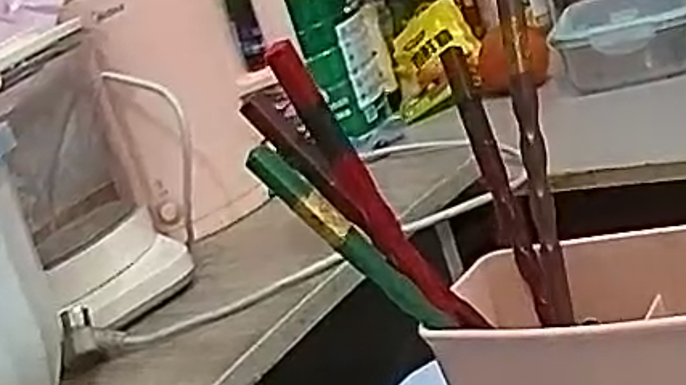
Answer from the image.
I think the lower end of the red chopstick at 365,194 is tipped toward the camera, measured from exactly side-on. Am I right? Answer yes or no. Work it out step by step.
Ends: lower 467,342; upper 269,45
Axis, upper to lower (right, down, forward): [0.54, 0.76, 0.36]
Result: No.
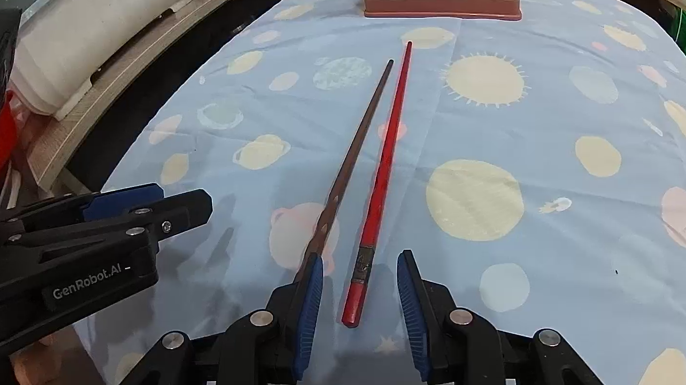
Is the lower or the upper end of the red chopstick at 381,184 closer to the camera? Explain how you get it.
Ends: upper 409,42; lower 348,327
Axis, lower to upper (right, down, forward): [0.24, -0.82, 0.52]
Result: The lower end.
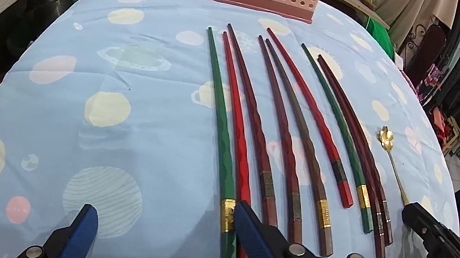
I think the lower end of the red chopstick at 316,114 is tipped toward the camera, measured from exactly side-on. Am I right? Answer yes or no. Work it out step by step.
Ends: lower 348,207; upper 267,28
Axis, upper to lower (right, down, forward): [0.15, 0.80, -0.58]
Result: Yes.
